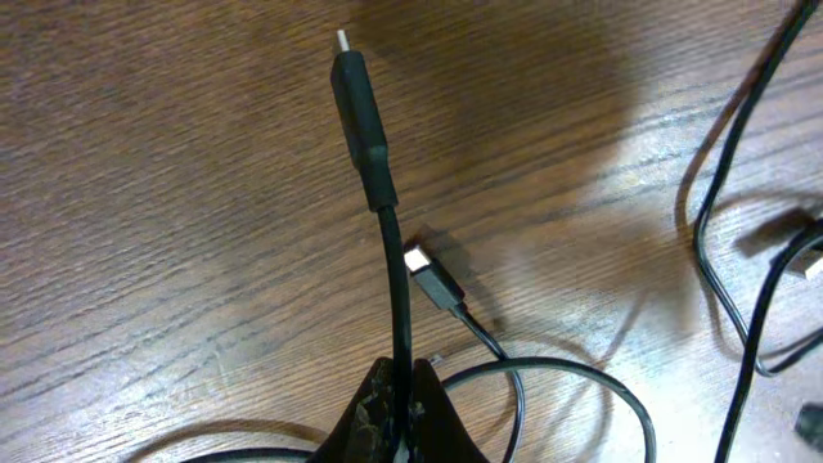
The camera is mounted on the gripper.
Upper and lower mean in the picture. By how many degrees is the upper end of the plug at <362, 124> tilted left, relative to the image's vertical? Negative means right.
15
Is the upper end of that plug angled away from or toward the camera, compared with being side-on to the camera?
Away
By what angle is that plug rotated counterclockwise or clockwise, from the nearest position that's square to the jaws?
Counterclockwise by 18 degrees
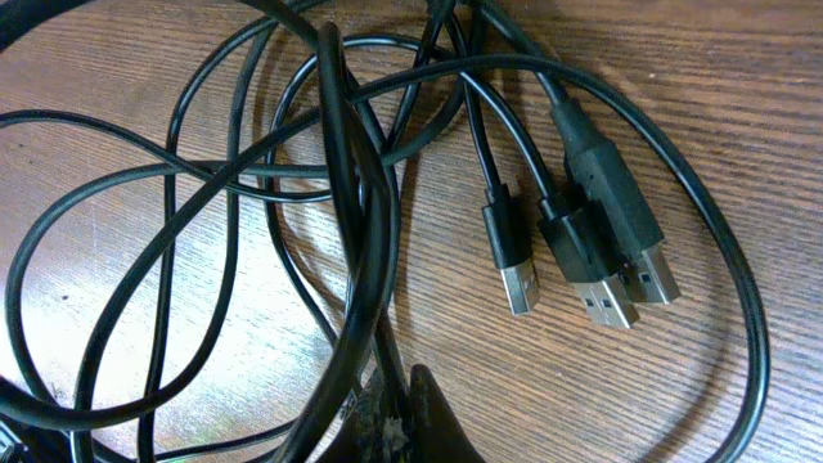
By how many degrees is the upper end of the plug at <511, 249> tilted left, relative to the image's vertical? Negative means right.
15
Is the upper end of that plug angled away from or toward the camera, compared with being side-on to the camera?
Toward
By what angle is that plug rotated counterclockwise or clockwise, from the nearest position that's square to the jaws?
Counterclockwise by 18 degrees
